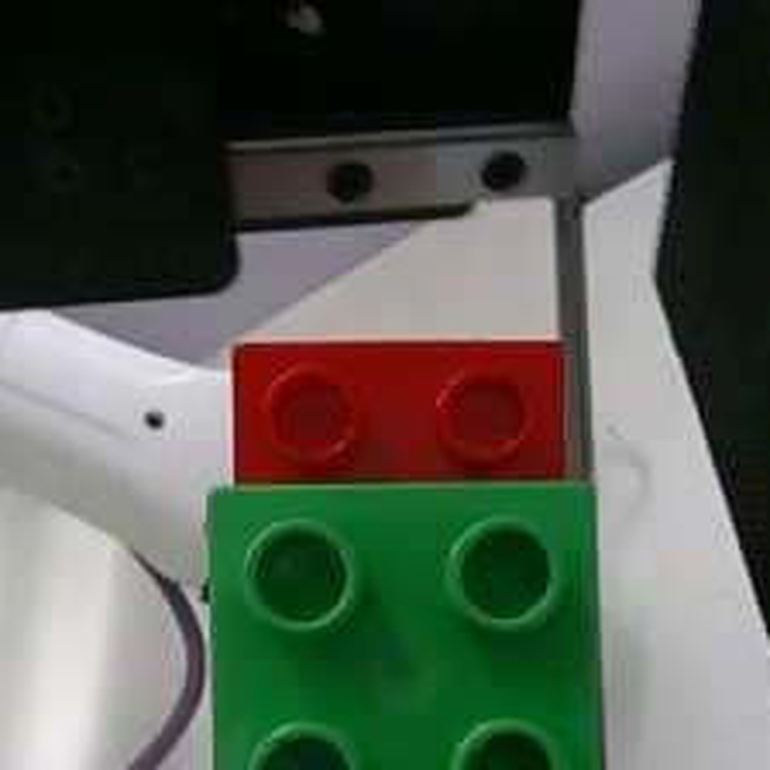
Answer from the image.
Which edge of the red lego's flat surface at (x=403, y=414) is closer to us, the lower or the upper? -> lower
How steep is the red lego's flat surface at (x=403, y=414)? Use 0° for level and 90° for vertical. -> 51 deg
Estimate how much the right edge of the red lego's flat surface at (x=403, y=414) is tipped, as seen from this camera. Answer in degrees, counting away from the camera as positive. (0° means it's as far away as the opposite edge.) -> 3
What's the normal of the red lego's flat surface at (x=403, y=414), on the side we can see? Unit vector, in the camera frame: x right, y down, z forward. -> x=0.03, y=-0.24, z=-0.97
